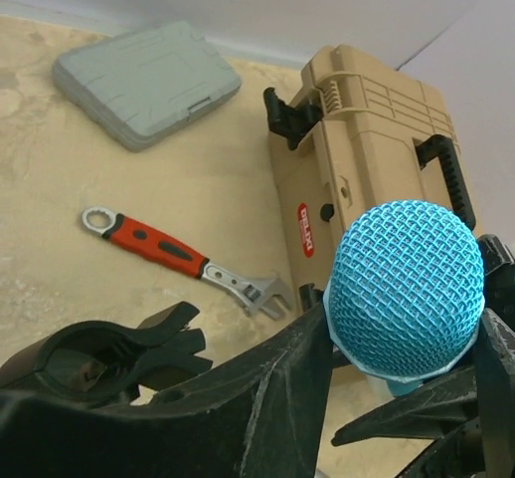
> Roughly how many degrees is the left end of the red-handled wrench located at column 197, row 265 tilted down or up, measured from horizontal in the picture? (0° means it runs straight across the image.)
25 deg up
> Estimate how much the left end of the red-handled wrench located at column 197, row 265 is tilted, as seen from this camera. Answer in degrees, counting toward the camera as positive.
10
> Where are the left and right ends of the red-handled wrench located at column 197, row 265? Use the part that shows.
column 83, row 211 and column 291, row 310
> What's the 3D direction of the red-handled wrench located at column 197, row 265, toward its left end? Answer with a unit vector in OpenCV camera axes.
[-0.84, -0.49, -0.24]
